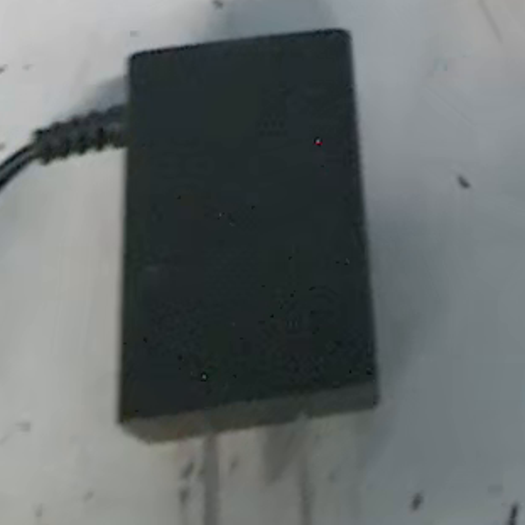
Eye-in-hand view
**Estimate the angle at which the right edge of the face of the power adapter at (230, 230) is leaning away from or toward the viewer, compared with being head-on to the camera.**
16° toward

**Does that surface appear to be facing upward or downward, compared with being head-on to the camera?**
Up

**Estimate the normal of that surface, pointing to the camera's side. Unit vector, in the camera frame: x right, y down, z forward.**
(-0.24, -0.18, -0.95)

